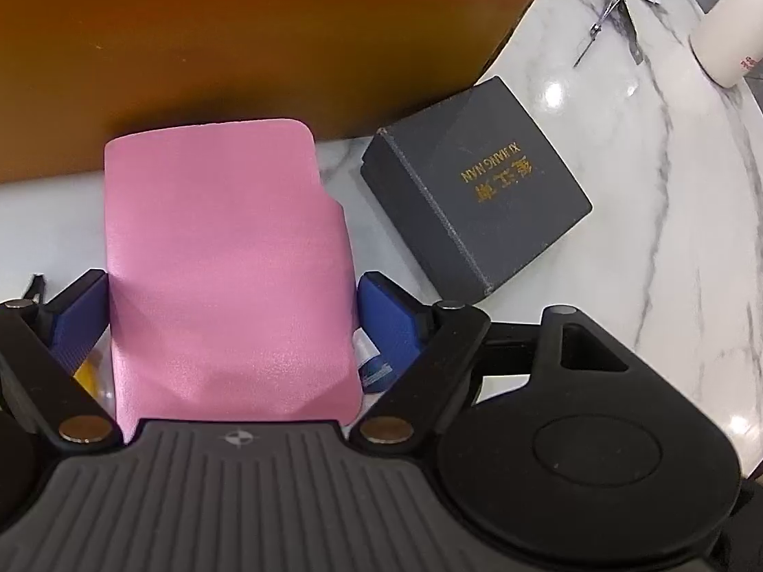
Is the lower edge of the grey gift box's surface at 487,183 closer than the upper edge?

yes

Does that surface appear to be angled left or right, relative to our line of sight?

right

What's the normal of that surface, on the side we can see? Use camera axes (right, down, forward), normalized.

(0.34, -0.25, -0.91)

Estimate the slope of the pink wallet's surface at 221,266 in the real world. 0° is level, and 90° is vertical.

7 degrees

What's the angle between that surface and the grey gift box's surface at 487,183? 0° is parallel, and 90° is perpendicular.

7 degrees

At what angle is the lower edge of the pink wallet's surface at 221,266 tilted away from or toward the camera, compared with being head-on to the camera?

toward by 20 degrees

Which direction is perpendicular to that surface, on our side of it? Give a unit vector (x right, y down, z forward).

(0.24, -0.31, -0.92)

